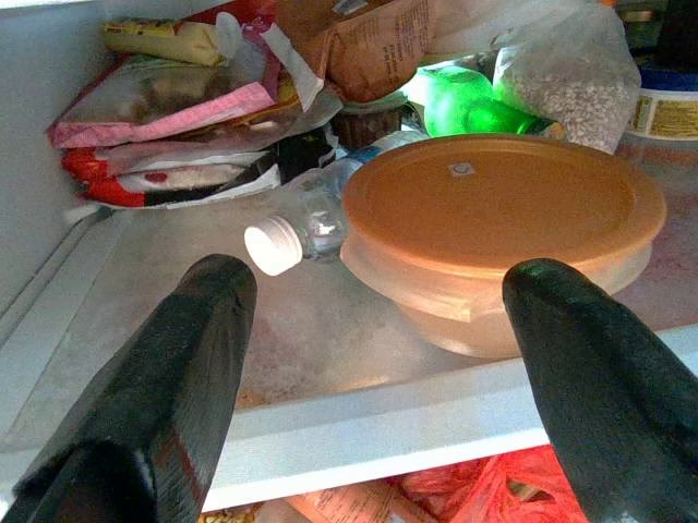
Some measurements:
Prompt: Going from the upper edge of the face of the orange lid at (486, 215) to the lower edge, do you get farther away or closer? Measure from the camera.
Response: closer

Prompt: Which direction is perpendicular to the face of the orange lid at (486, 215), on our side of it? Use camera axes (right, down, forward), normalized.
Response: x=-0.12, y=-0.83, z=-0.55

